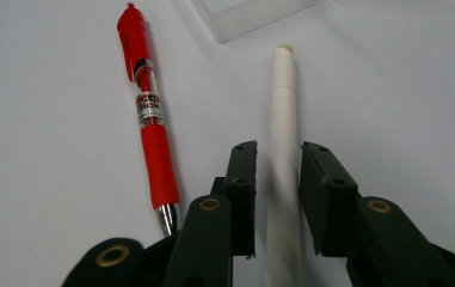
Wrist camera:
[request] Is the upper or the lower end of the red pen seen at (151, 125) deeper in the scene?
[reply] The upper end.
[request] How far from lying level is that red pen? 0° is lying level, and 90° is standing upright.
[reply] 2°.
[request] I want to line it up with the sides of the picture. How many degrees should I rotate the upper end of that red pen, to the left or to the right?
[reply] Turn it 11° to the right.
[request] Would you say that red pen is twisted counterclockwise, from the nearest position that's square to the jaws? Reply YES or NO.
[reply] YES
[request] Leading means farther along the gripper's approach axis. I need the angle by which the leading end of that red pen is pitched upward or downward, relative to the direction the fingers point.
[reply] 48° upward.
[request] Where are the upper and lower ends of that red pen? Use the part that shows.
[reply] (128, 4) and (173, 234)
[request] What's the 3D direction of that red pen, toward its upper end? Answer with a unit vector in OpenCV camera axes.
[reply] (-0.28, -0.87, 0.41)
